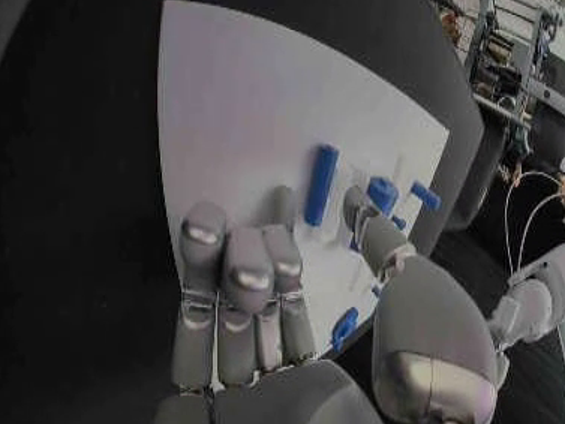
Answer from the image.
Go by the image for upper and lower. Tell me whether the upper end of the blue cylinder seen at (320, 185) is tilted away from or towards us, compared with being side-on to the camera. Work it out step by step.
Ends: upper (329, 145); lower (311, 225)
Axis, lower to upper (right, down, forward): [0.16, -0.86, -0.48]
Result: towards

